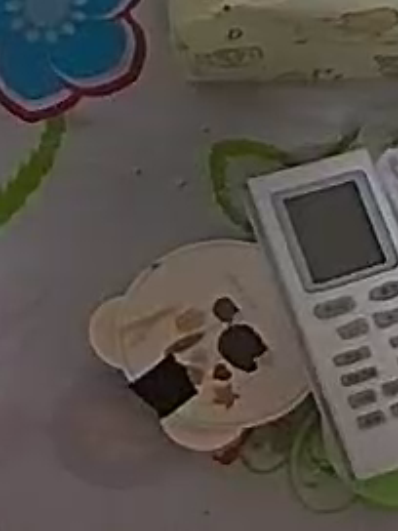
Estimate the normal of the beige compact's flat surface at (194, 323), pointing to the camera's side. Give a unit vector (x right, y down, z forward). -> [-0.03, -0.11, -0.99]
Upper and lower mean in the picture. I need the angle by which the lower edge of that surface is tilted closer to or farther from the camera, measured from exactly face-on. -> 4° closer to the camera
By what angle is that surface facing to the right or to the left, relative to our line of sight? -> 2° to the left
